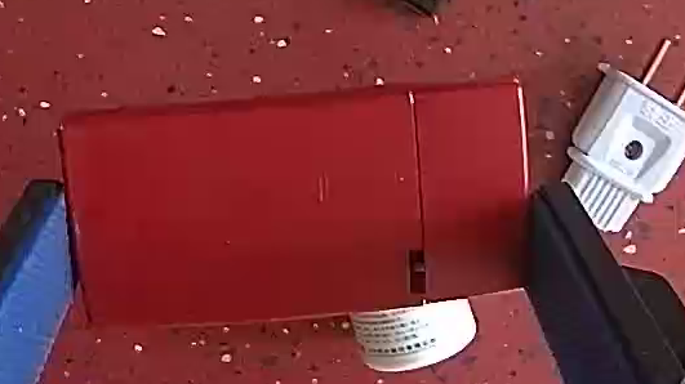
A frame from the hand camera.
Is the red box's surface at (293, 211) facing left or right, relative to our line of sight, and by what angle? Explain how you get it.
Normal (right, down, forward): x=0.08, y=0.18, z=-0.98
Result: 1° right
